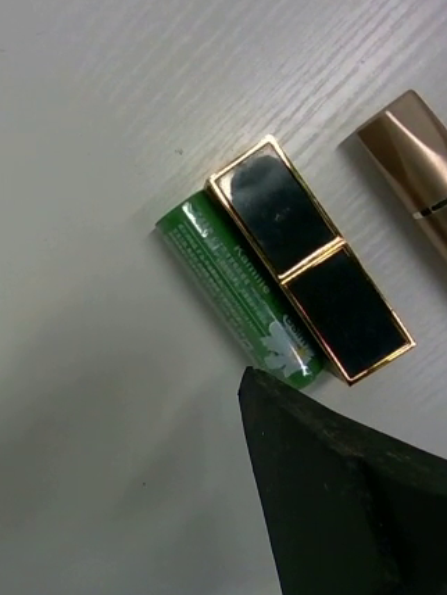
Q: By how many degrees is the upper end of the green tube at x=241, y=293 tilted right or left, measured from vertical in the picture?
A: left by 35°
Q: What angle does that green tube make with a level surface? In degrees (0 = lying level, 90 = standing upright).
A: 1°
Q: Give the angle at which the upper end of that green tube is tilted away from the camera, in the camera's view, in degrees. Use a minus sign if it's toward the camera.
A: -7
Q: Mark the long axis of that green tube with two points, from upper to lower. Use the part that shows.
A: x=179, y=204 and x=306, y=385
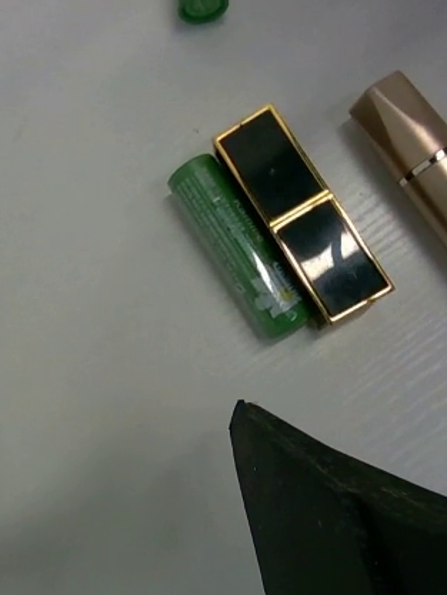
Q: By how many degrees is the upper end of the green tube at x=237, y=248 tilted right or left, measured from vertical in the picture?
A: left by 32°
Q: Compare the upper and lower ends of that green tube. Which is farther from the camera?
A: upper
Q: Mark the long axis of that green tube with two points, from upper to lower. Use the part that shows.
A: x=184, y=164 and x=291, y=332
